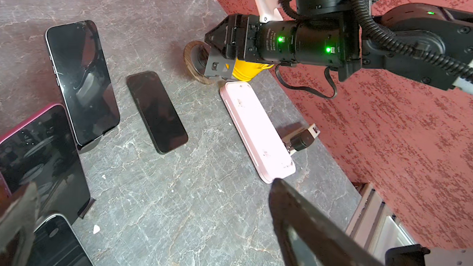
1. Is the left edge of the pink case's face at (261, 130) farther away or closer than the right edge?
closer
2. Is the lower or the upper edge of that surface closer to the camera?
the lower edge
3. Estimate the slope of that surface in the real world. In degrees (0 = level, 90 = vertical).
1 degree
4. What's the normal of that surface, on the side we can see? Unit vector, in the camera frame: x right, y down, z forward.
(0.63, -0.40, -0.66)
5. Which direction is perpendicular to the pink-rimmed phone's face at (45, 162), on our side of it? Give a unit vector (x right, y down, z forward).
(0.96, 0.26, -0.14)
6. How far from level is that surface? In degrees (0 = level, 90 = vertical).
53 degrees
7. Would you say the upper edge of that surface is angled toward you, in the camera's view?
yep
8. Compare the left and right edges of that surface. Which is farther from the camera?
the right edge
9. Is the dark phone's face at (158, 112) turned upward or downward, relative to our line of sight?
upward
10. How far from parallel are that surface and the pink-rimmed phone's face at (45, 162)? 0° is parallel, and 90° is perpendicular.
53 degrees
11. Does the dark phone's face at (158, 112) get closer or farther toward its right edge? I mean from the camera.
farther
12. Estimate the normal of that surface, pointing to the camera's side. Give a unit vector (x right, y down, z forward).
(0.64, -0.38, -0.67)
